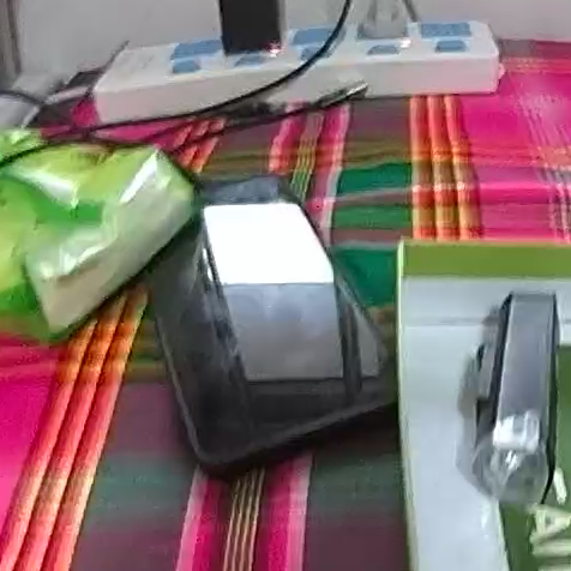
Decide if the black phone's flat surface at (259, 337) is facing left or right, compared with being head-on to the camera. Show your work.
Normal (right, down, forward): [-0.13, -0.77, -0.62]
Result: left
